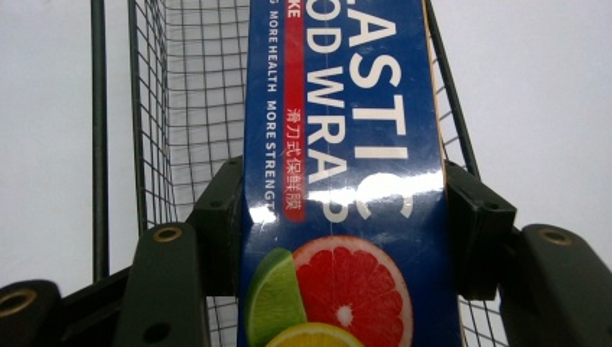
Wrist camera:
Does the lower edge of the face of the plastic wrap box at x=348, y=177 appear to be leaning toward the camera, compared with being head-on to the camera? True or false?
True
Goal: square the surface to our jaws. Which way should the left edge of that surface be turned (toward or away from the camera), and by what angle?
Turn it away from the camera by 2°
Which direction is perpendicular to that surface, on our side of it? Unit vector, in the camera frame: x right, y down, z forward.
[0.03, -0.24, -0.97]
